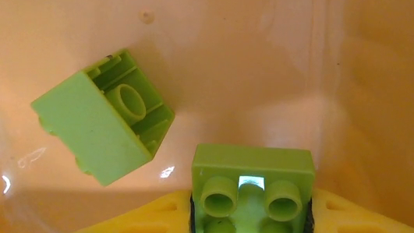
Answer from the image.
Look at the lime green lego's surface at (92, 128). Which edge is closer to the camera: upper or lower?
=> the upper edge
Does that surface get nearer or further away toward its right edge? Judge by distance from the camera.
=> nearer
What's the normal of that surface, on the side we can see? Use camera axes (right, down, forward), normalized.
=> [-0.14, 0.39, -0.91]
